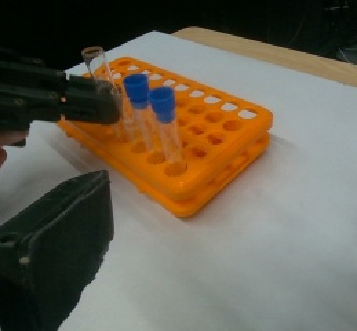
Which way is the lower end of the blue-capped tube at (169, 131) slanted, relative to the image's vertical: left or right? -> Right
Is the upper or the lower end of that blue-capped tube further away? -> Lower
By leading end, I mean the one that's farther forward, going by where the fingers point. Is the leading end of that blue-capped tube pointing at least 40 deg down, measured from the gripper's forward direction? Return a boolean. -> True
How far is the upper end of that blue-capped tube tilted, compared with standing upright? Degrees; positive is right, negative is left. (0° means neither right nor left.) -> 3
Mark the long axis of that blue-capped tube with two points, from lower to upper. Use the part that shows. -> (178, 174) and (159, 86)
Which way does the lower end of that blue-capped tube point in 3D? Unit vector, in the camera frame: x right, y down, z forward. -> [0.14, 0.68, 0.72]
